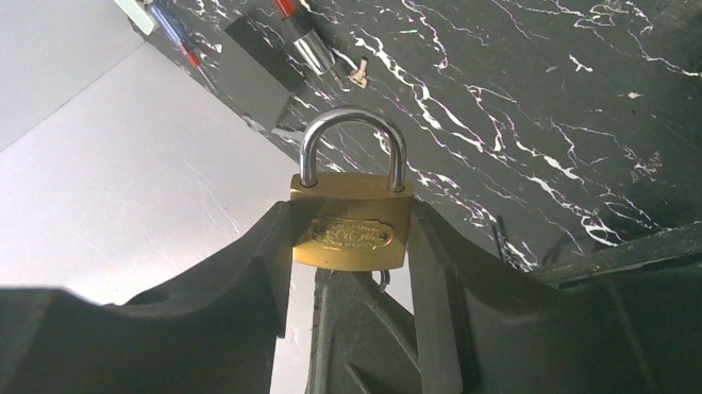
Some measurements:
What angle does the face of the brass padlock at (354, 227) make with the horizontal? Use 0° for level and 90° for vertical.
50 degrees
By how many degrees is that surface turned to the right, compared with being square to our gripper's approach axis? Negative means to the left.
-2
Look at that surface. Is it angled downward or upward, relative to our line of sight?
Downward
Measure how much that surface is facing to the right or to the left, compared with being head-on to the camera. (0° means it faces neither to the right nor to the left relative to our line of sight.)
1 degree to the left
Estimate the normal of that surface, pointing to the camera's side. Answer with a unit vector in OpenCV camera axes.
[-0.03, 0.49, -0.87]
